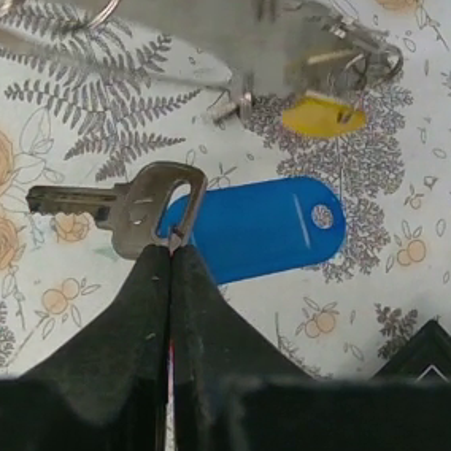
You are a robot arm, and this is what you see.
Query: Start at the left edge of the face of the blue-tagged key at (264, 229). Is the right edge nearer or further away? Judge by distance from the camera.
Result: further away
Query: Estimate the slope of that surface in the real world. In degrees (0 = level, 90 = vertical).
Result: 18 degrees
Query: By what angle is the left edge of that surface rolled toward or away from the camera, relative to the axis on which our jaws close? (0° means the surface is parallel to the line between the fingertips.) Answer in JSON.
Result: {"direction": "toward", "degrees": 22}
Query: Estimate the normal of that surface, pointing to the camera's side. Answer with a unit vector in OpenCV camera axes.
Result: [0.43, -0.10, -0.90]
